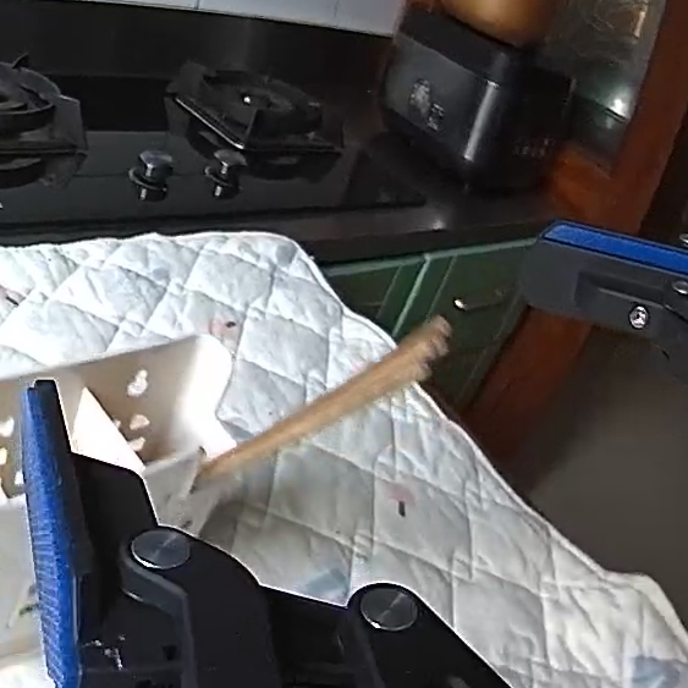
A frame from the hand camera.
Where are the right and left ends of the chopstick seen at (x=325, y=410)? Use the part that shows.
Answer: (x=453, y=334) and (x=193, y=478)
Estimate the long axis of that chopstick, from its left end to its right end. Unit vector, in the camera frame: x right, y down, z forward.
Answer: (0.75, -0.45, -0.49)
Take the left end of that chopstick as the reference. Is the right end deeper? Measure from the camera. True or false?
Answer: False
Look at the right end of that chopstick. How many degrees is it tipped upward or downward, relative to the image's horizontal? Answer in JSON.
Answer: {"direction": "up", "degrees": 29}
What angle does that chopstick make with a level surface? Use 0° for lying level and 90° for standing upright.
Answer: 61 deg
